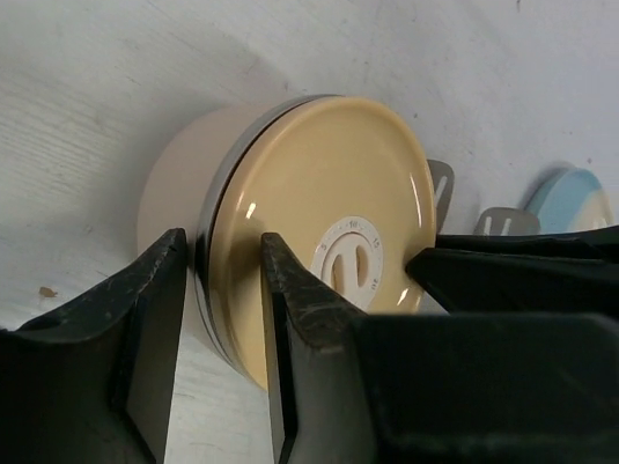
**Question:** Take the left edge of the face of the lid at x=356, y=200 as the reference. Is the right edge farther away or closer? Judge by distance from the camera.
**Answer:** Farther away.

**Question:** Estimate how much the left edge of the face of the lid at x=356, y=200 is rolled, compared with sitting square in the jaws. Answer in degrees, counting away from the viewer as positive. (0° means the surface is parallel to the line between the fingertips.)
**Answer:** -34

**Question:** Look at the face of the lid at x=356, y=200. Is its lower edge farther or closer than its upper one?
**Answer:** Farther.

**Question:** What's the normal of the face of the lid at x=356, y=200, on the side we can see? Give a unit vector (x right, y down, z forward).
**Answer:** (0.67, 0.21, -0.71)

